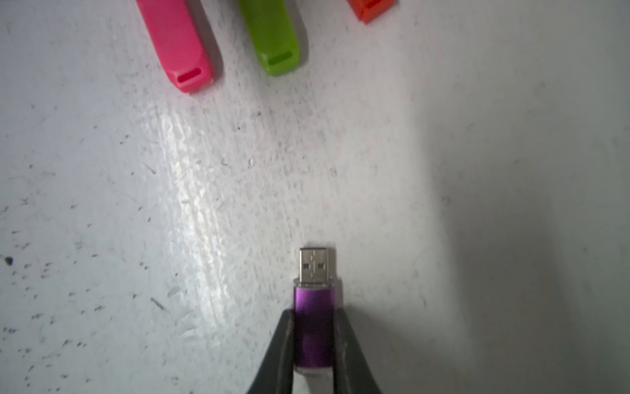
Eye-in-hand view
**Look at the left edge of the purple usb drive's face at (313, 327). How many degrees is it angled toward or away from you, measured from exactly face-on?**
0°

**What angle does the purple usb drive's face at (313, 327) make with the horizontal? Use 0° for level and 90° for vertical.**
5°

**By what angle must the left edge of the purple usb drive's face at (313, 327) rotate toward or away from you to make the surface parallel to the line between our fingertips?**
0°

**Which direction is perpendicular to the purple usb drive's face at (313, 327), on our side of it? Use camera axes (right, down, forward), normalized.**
[0.01, -0.08, -1.00]

